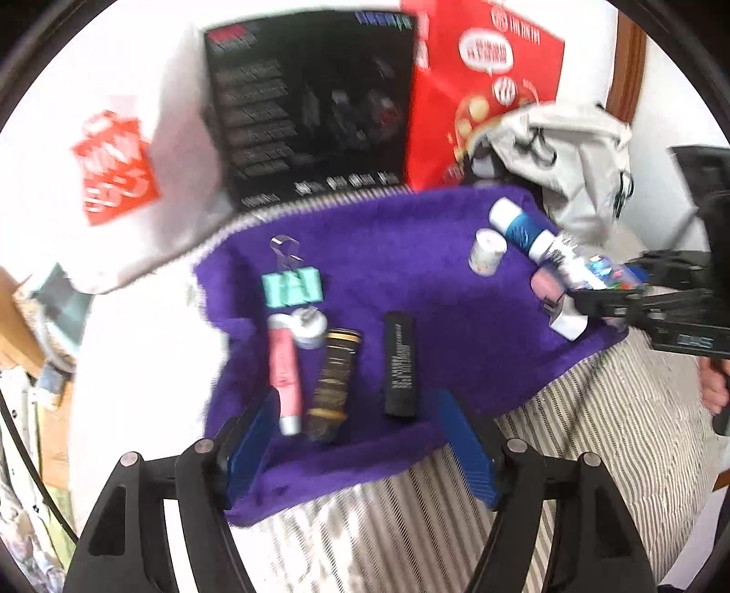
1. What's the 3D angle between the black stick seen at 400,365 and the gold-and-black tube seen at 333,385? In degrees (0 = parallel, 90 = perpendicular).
5°
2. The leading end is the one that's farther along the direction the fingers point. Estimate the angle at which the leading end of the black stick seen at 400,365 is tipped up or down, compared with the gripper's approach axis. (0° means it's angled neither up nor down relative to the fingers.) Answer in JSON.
{"direction": "up", "degrees": 41}
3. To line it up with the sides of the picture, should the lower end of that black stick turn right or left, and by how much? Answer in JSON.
{"turn": "left", "degrees": 1}
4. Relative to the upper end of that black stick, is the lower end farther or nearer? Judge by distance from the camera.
nearer
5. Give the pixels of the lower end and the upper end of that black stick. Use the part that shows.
400,419 and 399,311
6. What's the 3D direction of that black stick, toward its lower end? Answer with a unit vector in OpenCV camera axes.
[-0.04, 0.79, -0.61]
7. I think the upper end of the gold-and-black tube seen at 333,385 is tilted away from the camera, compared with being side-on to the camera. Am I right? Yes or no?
yes
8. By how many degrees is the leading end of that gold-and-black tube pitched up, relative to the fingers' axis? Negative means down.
41
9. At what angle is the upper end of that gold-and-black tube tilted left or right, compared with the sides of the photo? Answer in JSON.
{"direction": "right", "degrees": 11}
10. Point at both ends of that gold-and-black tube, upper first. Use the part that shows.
344,328 and 322,442
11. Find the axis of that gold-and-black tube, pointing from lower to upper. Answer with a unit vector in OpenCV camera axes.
[0.13, -0.78, 0.61]
